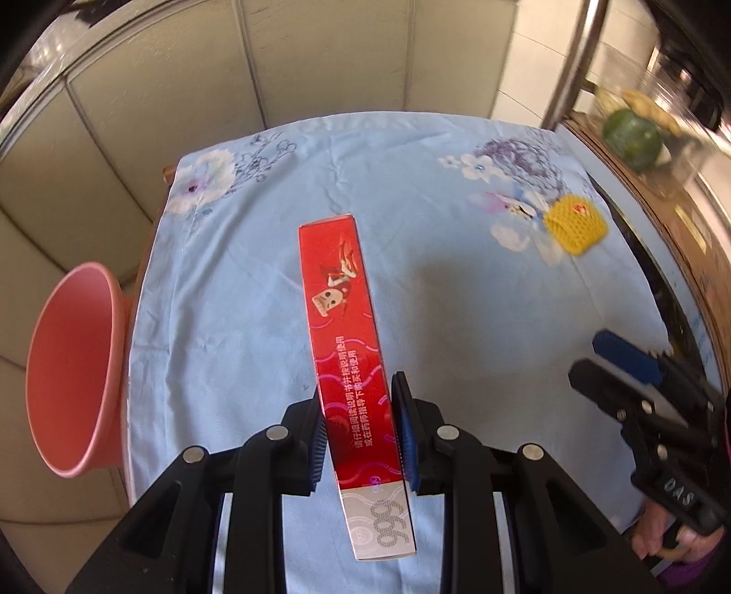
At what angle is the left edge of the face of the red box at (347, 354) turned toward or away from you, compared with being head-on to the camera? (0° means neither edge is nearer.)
Away from me by 5°.
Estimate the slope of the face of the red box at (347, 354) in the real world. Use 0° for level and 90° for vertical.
8°.
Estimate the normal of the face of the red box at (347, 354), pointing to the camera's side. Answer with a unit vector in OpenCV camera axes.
(-0.02, -0.32, -0.95)
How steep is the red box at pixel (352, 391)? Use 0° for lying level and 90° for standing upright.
8°.
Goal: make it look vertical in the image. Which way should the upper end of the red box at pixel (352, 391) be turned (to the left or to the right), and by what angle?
Turn it to the right by 11°.
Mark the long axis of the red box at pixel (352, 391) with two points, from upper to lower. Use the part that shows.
(321, 218) and (389, 559)
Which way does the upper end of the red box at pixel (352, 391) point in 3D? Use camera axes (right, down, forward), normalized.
(-0.20, -0.93, 0.30)
